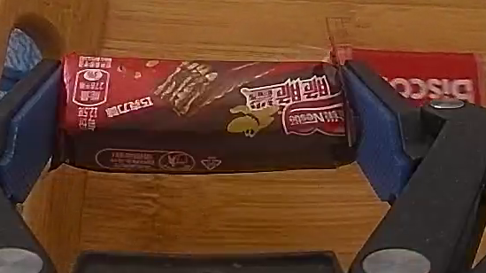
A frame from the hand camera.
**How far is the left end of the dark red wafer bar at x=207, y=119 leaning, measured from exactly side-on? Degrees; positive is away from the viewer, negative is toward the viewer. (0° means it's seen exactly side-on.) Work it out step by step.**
Ends: left x=56, y=110; right x=357, y=122
Axis, right to left (right, down, forward): [-1.00, -0.03, -0.09]
Result: -2

